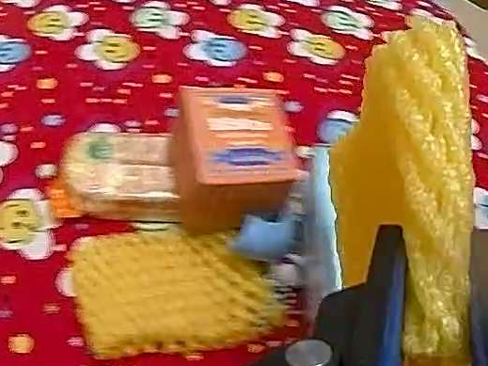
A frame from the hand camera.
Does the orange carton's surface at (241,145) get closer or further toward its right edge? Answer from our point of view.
Further
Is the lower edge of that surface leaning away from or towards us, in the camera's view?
Towards
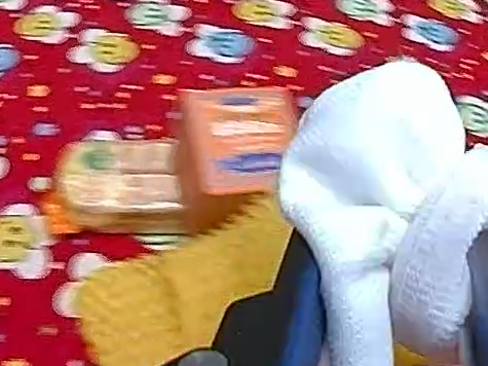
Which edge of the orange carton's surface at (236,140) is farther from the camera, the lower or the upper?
The upper edge
